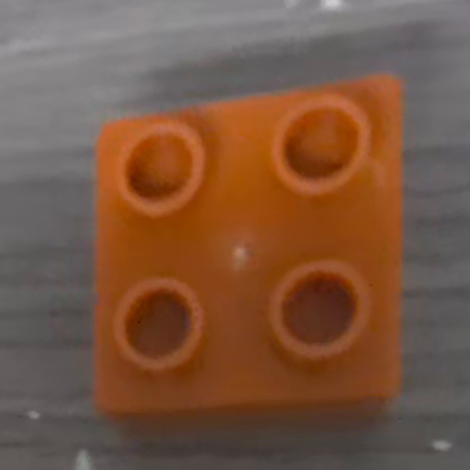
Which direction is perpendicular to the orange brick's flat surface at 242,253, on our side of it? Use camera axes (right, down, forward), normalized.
x=-0.10, y=-0.25, z=-0.96
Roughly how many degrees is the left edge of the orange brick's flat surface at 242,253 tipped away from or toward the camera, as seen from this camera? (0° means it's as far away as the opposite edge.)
away by 5°
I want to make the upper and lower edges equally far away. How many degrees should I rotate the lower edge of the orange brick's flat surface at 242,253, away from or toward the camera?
turn it away from the camera by 14°
